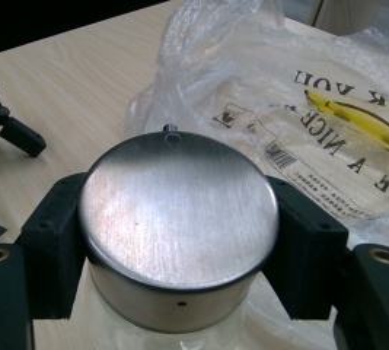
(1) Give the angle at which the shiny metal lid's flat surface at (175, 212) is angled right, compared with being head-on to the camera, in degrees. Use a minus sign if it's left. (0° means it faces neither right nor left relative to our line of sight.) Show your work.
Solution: Normal (right, down, forward): [0.15, -0.65, -0.75]
Result: 7
